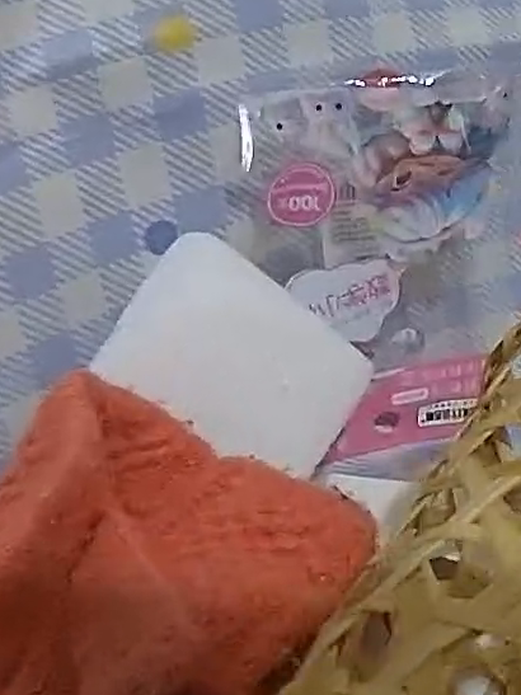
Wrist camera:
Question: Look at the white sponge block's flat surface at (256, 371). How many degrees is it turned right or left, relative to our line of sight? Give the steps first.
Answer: Normal (right, down, forward): x=0.35, y=-0.07, z=-0.93
Result: Right by 20°

